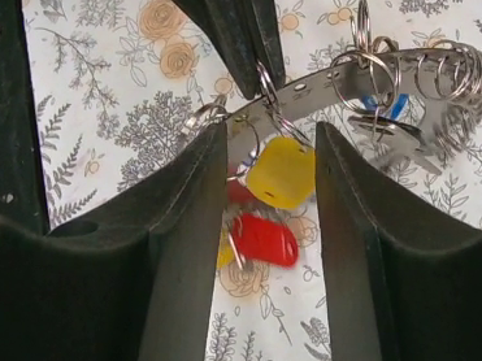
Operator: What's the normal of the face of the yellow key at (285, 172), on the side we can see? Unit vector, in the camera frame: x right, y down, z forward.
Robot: x=-0.05, y=0.58, z=-0.81
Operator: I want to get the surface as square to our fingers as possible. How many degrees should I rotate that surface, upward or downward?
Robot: turn it downward by 27 degrees
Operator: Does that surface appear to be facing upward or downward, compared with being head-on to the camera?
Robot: downward
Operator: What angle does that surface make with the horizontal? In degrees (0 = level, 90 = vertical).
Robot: 51 degrees
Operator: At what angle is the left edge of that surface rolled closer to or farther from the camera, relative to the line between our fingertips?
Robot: closer to the camera by 1 degree
